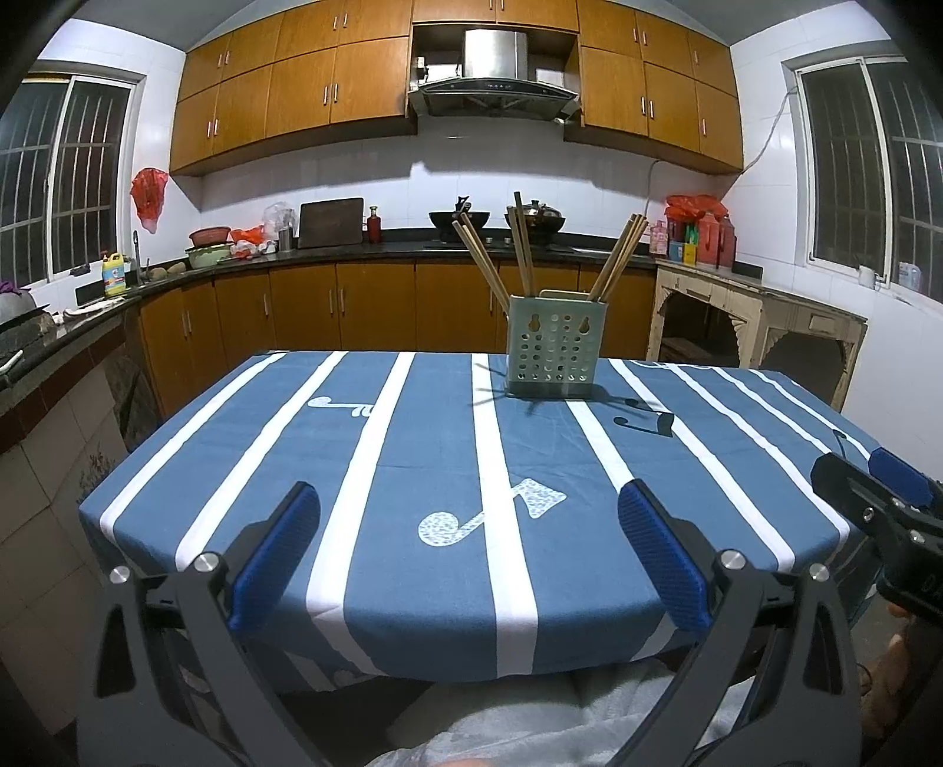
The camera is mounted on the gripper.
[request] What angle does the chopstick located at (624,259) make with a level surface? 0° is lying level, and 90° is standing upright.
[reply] 71°
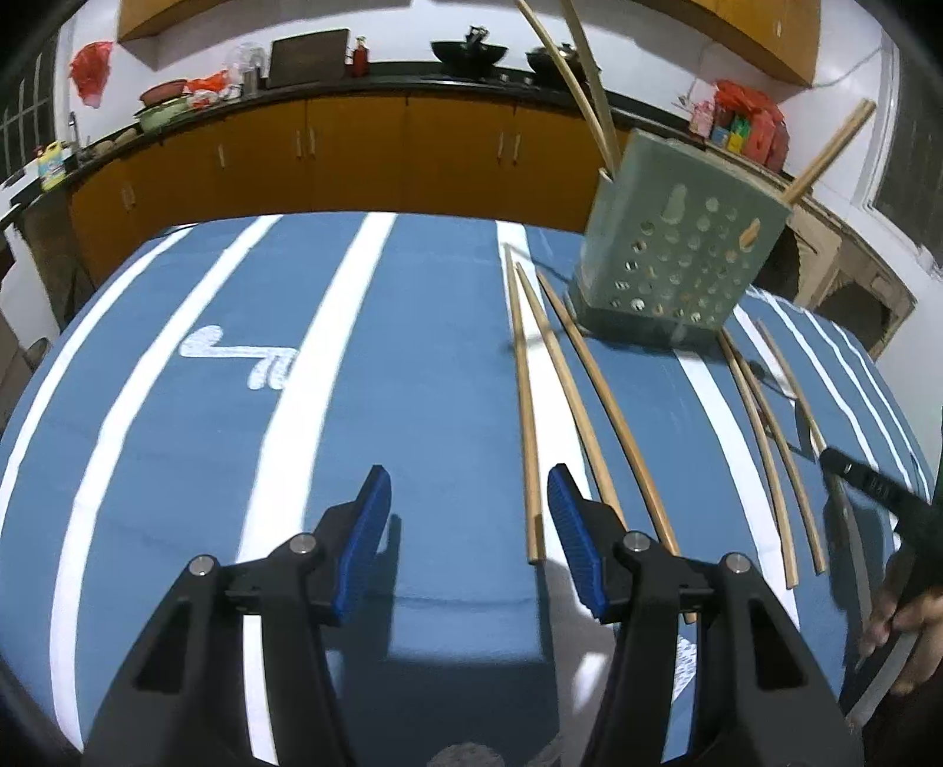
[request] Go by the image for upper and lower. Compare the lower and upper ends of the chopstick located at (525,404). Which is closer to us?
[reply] lower
